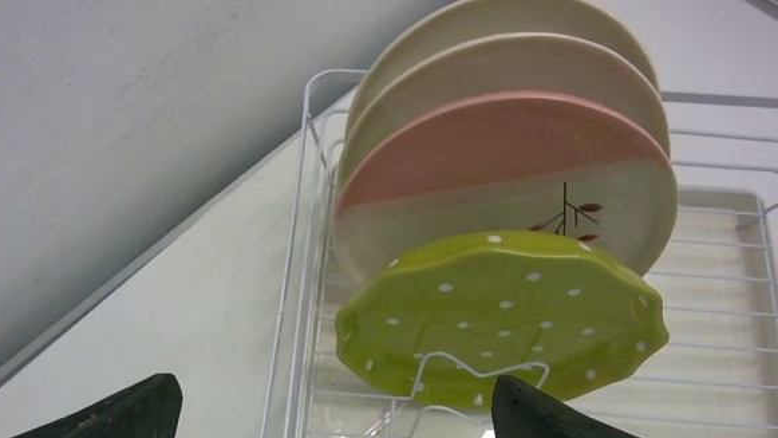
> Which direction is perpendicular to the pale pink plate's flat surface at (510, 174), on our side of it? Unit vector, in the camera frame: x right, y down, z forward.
[-0.05, 0.72, -0.70]
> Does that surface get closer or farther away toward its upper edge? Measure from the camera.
closer
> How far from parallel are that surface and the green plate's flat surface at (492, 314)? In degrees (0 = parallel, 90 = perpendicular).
5°
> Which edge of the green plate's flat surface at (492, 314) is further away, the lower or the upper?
the lower edge
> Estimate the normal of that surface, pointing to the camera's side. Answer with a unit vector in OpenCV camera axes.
[-0.02, 0.77, -0.64]
